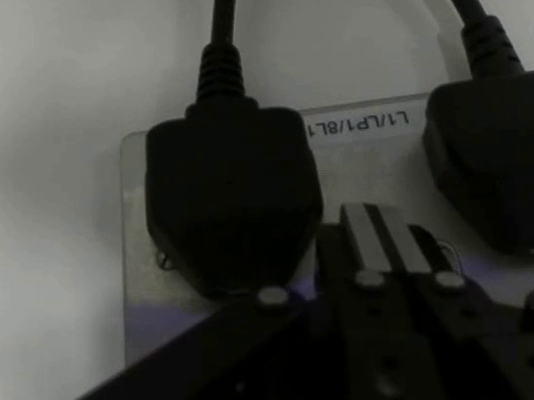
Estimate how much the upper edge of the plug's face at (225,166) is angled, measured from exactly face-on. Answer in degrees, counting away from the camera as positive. 32
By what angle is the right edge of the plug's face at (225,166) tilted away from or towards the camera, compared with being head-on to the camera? Towards by 5 degrees
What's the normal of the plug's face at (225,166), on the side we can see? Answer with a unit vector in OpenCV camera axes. (-0.03, -0.49, -0.87)
